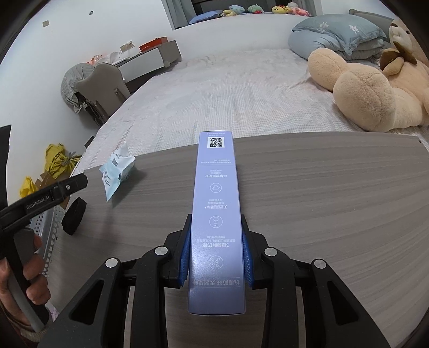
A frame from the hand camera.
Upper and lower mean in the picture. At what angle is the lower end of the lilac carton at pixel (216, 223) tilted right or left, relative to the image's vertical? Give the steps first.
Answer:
Ends: lower (216, 315); upper (216, 131)
Result: 0°
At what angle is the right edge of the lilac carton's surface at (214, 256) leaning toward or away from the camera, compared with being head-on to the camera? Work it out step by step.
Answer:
Normal (right, down, forward): x=-0.07, y=-0.66, z=-0.75
Result: 4° toward
